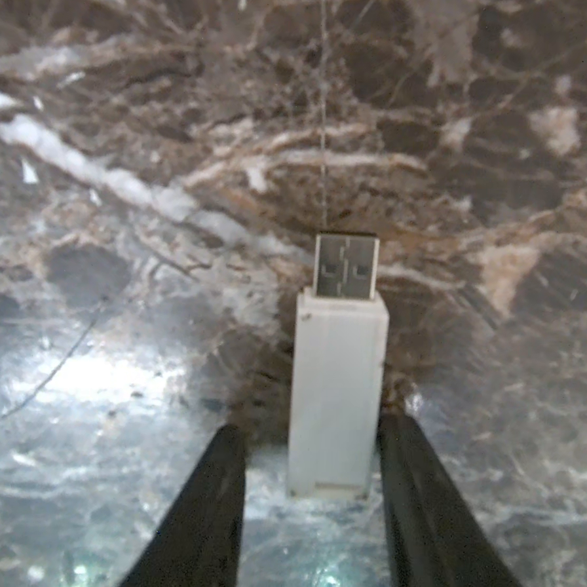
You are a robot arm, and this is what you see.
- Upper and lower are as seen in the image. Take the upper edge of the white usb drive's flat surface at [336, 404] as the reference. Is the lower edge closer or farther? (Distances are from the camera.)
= farther
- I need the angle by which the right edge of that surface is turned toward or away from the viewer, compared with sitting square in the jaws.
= away from the viewer by 1 deg
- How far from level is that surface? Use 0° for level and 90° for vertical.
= 2 deg
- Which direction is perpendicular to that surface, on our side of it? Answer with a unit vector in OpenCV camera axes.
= (-0.04, 0.39, -0.92)
